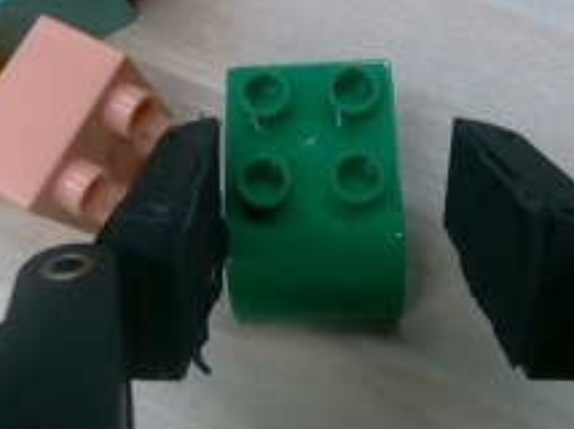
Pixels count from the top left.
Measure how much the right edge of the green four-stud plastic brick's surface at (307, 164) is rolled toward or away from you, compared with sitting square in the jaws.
toward me by 4 degrees
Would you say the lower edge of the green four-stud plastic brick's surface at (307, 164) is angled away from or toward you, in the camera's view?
toward me
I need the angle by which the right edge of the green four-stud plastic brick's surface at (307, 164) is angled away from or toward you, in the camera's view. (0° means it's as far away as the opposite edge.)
toward me by 1 degree
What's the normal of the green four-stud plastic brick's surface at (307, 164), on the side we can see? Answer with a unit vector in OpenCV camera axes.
[-0.06, -0.09, -0.99]
